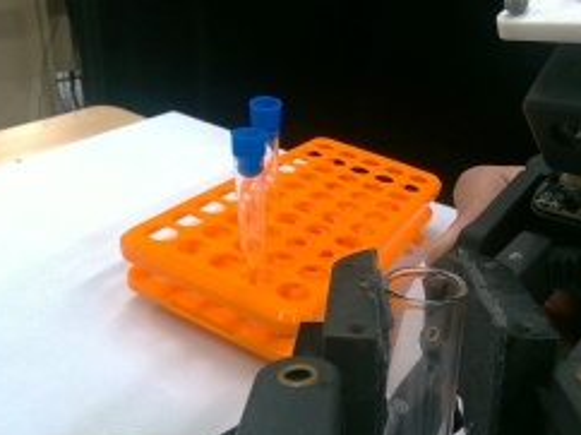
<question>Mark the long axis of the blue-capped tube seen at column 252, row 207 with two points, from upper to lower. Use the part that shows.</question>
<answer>column 247, row 128 and column 256, row 282</answer>
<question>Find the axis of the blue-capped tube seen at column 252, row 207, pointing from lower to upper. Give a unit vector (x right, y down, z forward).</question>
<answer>x=0.00, y=-0.89, z=-0.45</answer>
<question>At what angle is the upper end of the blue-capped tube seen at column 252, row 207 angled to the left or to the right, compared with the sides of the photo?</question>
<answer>3 deg left</answer>
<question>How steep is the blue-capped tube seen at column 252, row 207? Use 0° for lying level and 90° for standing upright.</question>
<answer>83 deg</answer>
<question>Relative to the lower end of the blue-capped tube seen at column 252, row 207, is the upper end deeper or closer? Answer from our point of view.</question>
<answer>closer</answer>
